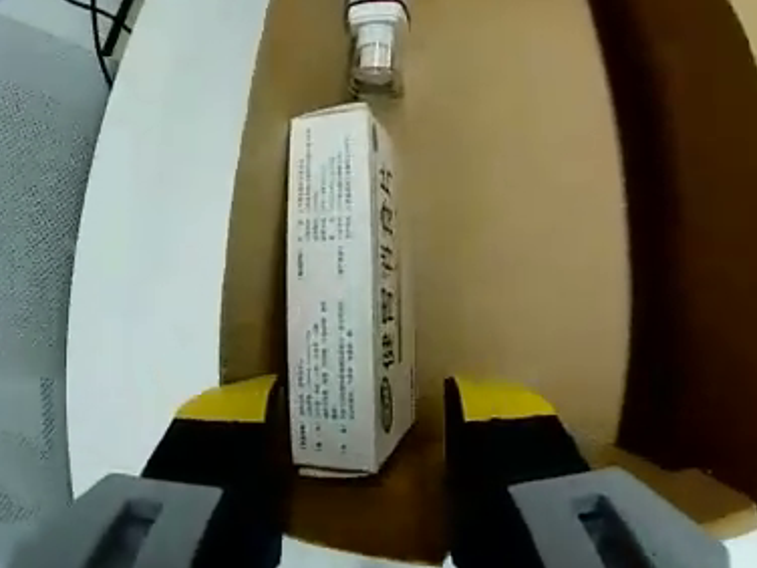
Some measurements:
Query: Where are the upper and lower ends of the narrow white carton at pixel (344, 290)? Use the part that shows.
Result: (345, 103) and (347, 474)
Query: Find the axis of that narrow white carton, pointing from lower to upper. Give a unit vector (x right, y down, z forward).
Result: [-0.01, -1.00, 0.04]
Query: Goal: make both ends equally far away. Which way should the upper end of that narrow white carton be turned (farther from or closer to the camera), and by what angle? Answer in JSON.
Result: {"turn": "closer", "degrees": 2}
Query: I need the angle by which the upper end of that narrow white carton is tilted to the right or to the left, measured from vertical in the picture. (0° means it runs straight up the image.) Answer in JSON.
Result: {"direction": "none", "degrees": 0}
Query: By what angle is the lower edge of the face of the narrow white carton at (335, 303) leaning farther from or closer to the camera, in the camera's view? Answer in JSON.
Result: {"direction": "closer", "degrees": 1}
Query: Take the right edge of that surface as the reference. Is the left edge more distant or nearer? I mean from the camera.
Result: More distant.
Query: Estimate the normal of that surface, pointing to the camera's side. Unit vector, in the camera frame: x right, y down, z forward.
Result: [-0.23, -0.06, -0.97]
